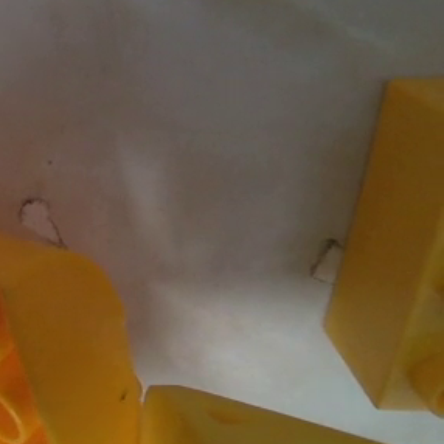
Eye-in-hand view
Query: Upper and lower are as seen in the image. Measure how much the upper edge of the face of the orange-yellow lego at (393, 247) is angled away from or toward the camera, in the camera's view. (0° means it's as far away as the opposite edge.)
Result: toward by 5°
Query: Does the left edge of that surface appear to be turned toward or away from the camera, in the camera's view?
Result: away
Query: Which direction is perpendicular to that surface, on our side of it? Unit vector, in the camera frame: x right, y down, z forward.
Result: x=-0.94, y=0.03, z=-0.34
